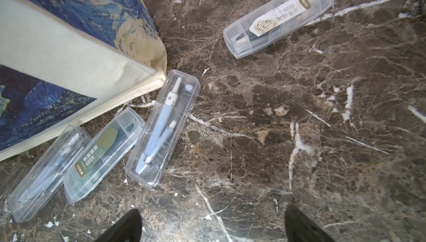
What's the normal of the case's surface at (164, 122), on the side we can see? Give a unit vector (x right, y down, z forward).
x=-0.16, y=-0.21, z=-0.96
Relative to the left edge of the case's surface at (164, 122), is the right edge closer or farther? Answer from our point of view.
Closer.
